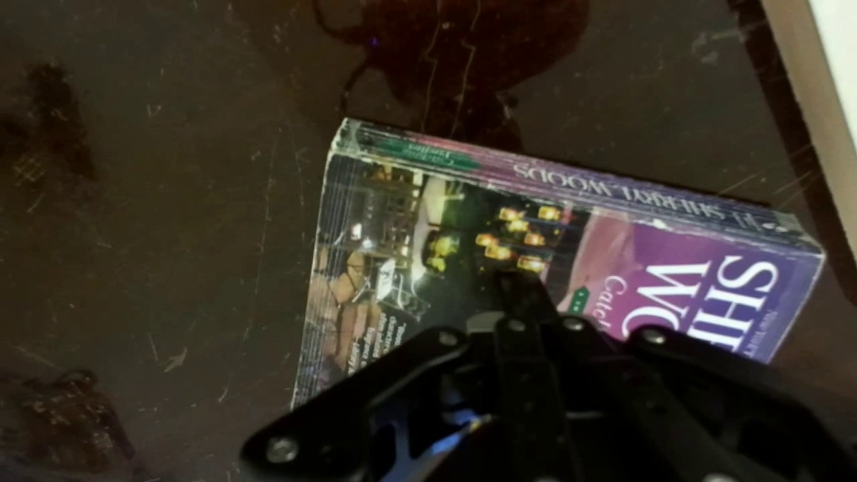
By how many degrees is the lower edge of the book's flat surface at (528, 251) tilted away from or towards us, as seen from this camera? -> 23 degrees away from us
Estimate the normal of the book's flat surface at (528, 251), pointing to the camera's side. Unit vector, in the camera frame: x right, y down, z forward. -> x=-0.03, y=0.37, z=-0.93
